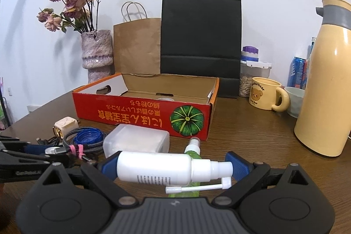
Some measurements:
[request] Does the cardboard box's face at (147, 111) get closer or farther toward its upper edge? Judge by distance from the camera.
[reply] closer
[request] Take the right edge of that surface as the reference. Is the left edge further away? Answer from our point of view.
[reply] yes
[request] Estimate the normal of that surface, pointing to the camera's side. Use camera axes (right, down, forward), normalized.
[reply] [-0.29, 0.45, -0.85]
